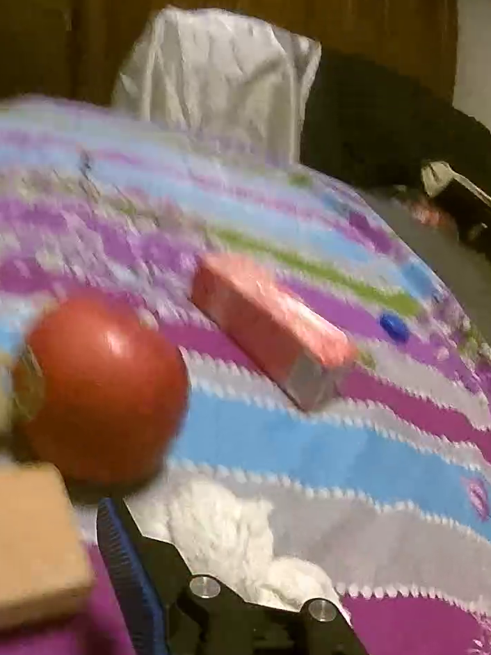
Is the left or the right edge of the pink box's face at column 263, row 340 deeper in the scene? the left edge
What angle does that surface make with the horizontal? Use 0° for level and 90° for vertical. 81 deg
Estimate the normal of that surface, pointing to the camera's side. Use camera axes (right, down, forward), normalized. (-0.55, 0.02, -0.84)
